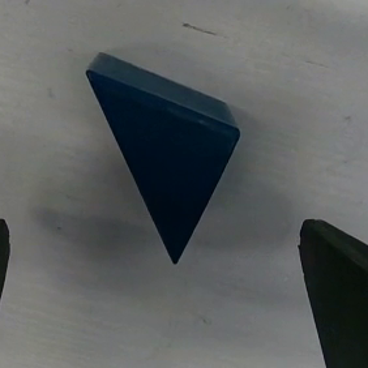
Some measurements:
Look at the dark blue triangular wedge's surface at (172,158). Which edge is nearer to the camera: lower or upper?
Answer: Upper
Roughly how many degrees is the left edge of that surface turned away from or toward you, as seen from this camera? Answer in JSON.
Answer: {"direction": "toward", "degrees": 1}
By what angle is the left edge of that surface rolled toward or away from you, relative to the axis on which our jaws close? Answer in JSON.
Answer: {"direction": "none", "degrees": 0}
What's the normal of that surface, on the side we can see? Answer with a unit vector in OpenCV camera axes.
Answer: x=0.03, y=0.43, z=-0.90
